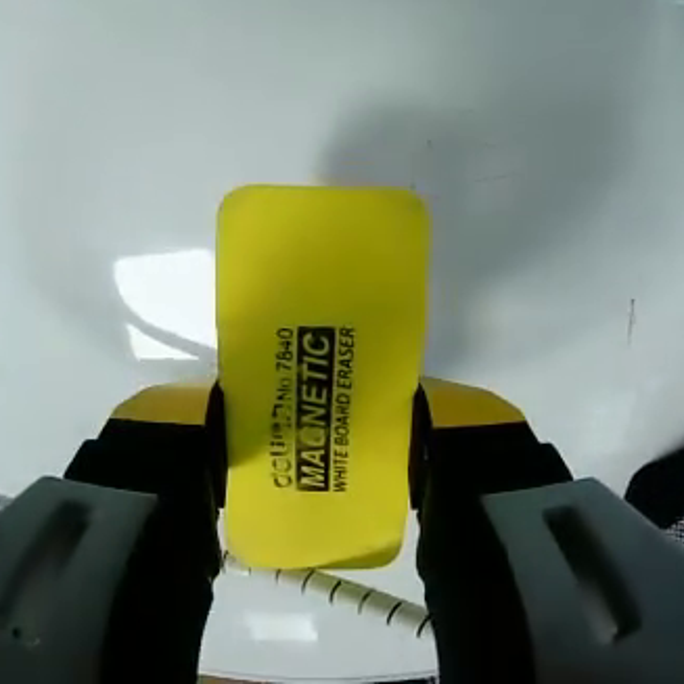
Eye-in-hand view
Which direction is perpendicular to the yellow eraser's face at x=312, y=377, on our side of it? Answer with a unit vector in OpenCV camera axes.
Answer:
[0.05, 0.25, -0.97]
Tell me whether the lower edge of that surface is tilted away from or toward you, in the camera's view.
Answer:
Away from me
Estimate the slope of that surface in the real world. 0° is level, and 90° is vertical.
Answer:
9 degrees
